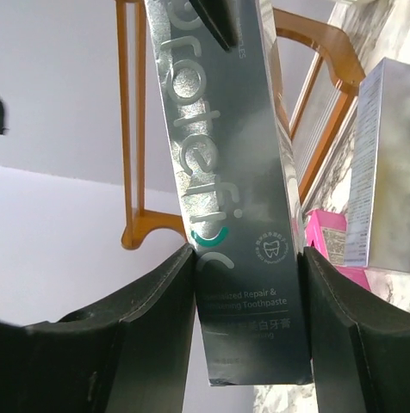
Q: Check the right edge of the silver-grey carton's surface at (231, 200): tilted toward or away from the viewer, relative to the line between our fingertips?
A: toward
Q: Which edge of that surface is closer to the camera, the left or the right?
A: right
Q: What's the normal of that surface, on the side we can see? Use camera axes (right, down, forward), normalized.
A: x=-0.34, y=0.05, z=-0.94
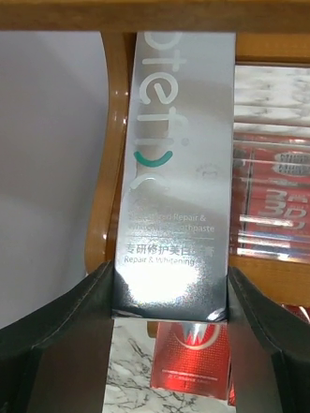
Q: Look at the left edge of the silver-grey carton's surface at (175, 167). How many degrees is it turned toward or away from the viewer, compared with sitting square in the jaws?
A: away by 7°
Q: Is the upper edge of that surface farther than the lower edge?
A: yep
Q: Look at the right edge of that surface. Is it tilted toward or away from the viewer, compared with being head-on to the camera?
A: toward
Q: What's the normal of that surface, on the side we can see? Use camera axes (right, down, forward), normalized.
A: x=-0.21, y=-0.26, z=-0.94
